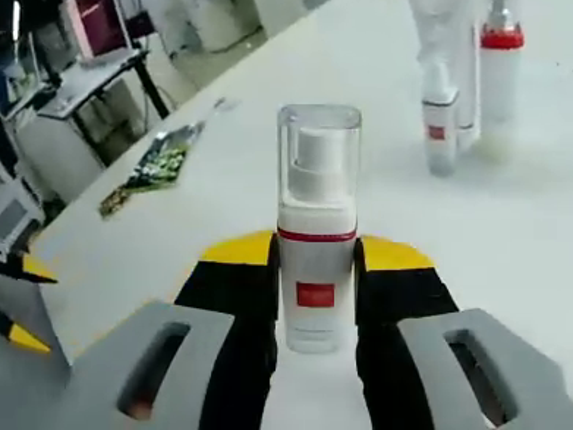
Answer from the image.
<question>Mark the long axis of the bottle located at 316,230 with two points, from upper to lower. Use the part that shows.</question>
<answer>314,106 and 318,352</answer>
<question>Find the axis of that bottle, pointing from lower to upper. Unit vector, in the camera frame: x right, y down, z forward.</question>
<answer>x=-0.04, y=-0.88, z=-0.48</answer>
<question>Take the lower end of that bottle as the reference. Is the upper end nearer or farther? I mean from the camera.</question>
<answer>nearer</answer>
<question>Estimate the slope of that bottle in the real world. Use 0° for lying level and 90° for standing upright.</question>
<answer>63°</answer>
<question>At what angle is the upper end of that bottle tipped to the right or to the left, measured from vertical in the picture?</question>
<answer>1° left</answer>
